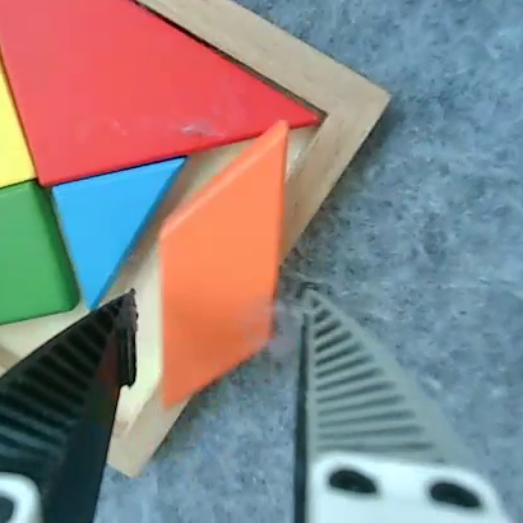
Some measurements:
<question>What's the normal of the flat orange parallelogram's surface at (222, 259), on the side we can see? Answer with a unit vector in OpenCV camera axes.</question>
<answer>(-0.01, 0.36, -0.93)</answer>
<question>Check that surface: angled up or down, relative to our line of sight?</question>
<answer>down</answer>
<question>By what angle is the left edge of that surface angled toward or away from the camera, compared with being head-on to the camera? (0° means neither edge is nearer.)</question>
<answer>4° away</answer>
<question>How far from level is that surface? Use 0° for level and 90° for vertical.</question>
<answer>2°</answer>
